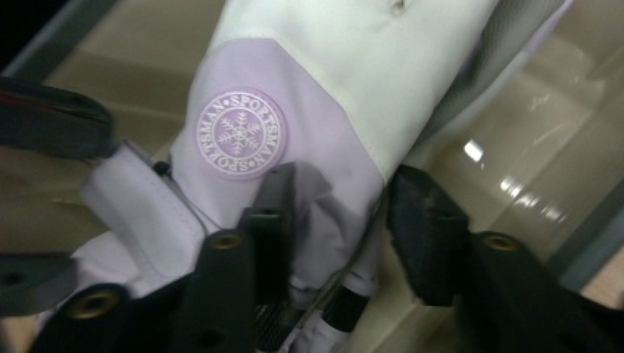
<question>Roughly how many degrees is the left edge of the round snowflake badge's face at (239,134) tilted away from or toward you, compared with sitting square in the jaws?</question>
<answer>0°</answer>
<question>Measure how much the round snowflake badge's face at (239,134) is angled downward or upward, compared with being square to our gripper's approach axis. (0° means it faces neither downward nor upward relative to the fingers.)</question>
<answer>19° upward</answer>
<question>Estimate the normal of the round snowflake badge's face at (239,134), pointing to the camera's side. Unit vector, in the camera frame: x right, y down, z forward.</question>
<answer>(0.01, -0.02, -1.00)</answer>
